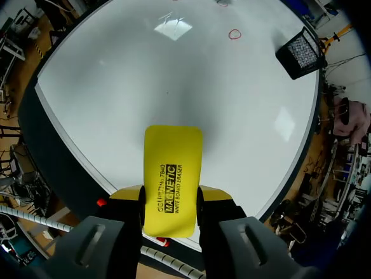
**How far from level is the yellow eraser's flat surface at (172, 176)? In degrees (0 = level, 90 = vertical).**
7°

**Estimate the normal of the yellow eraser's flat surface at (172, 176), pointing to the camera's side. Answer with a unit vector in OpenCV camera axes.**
[0.11, -0.09, -0.99]

